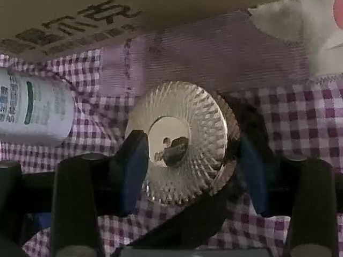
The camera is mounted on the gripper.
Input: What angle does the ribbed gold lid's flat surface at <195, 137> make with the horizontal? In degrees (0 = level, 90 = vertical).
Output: 9°
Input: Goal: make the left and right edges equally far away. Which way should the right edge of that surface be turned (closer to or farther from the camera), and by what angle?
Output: Turn it 33° farther from the camera
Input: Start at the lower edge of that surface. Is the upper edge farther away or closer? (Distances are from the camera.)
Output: Farther away
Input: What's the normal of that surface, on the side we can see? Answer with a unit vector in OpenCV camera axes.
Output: (-0.57, -0.24, -0.78)
